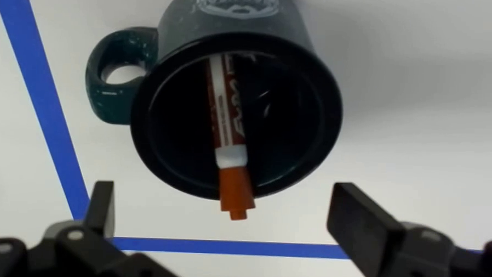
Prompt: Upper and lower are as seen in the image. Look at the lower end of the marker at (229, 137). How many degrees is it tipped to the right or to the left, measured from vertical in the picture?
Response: 7 deg right

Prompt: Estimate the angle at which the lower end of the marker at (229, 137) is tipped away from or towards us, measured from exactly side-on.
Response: 7 deg towards

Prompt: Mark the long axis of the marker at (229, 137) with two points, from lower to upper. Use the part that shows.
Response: (239, 219) and (219, 54)

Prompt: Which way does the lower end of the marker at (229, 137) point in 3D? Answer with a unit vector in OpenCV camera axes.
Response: x=0.13, y=0.99, z=-0.11

